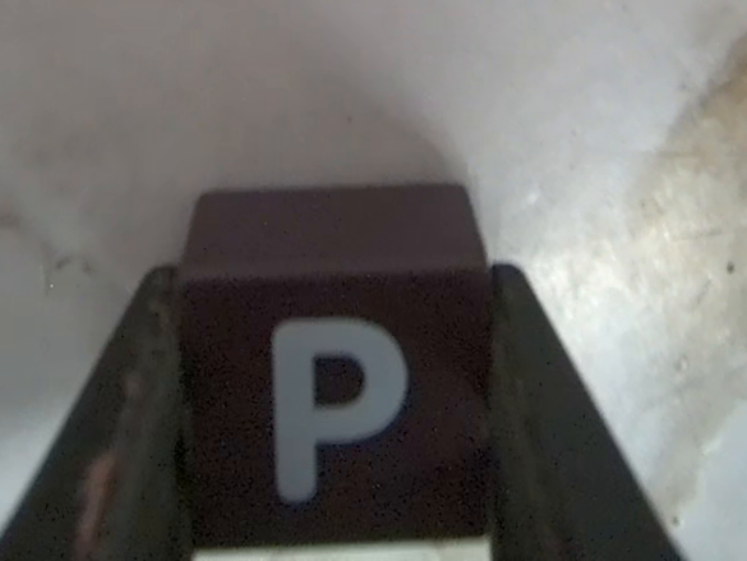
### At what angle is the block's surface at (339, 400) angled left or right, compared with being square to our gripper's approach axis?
2° right.

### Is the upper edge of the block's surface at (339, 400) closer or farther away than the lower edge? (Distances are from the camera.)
Closer.

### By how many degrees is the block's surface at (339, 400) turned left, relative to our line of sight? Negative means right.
-2

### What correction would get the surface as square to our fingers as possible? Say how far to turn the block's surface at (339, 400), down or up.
Turn it 24° down.

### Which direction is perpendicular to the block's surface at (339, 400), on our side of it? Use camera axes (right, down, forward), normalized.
[0.06, 0.49, -0.87]

